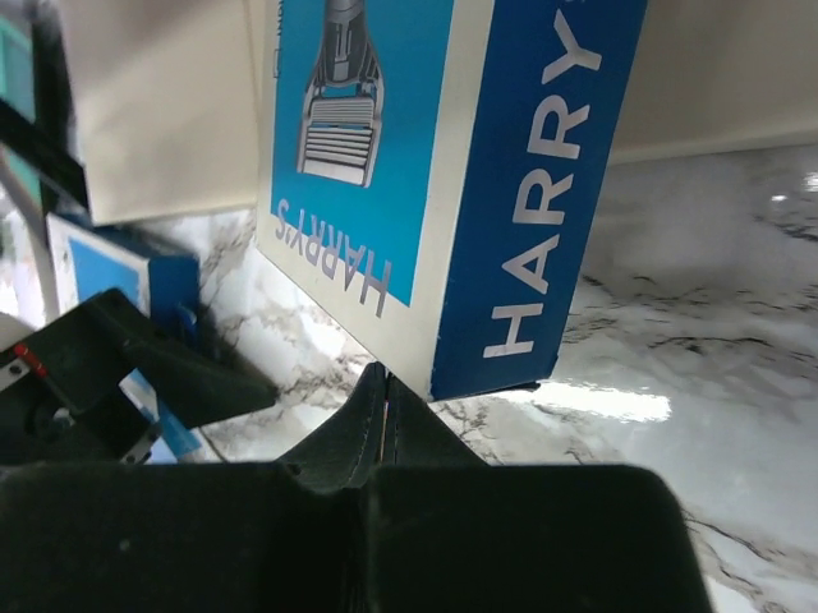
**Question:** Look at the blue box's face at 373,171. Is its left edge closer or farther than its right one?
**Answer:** farther

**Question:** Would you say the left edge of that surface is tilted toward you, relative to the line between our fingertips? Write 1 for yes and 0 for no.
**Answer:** 0

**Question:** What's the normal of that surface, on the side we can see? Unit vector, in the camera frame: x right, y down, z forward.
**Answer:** x=-0.83, y=0.01, z=-0.56

